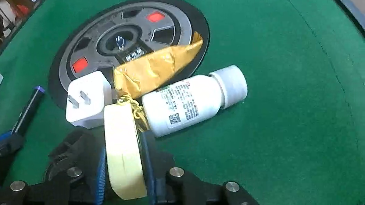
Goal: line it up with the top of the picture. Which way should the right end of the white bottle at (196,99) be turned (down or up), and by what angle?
turn it down by 22 degrees
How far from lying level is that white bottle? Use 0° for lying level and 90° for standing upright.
11 degrees
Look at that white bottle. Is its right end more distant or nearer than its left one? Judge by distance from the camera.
more distant
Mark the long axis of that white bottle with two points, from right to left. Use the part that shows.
(245,78) and (147,119)
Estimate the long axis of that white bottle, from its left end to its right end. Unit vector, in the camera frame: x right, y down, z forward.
[0.89, -0.34, 0.30]
